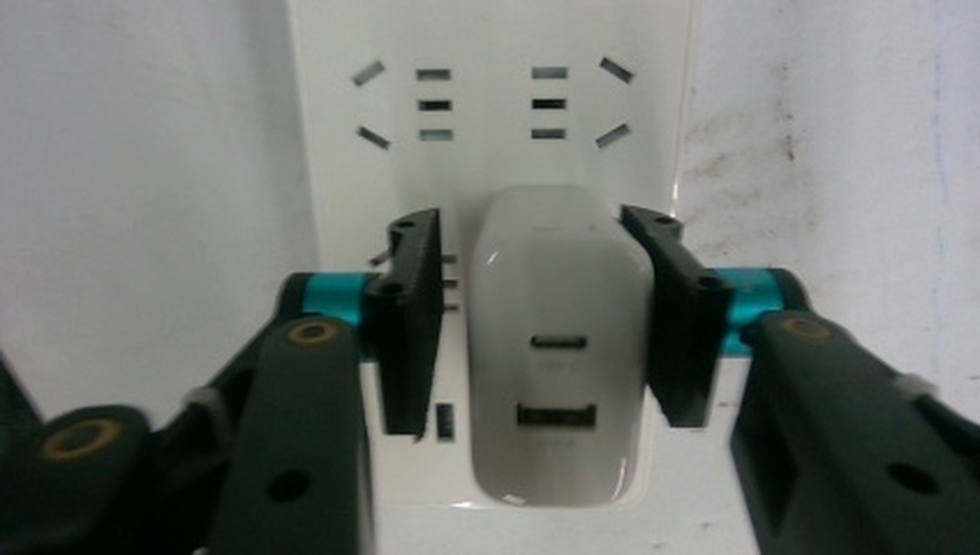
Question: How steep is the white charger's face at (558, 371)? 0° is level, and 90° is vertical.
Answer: 4 degrees

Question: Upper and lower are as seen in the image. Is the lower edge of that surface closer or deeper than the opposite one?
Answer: deeper

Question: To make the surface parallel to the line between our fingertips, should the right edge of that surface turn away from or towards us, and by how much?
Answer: turn it 3 degrees away from us

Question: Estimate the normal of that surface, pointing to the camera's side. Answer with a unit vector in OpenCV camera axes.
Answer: (-0.05, 0.27, -0.96)

